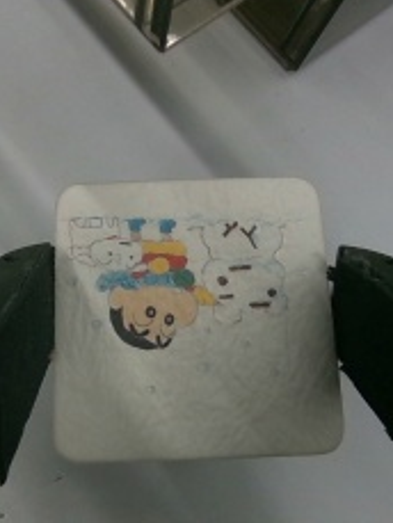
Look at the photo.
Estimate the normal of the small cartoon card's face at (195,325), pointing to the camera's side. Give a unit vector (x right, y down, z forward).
(0.10, -0.17, -0.98)
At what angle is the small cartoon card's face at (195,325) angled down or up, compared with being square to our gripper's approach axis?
Up by 29 degrees
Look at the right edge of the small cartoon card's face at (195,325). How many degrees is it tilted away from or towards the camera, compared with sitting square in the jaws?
0 degrees
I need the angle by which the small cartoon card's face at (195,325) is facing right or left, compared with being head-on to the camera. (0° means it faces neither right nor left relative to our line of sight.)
Right by 6 degrees
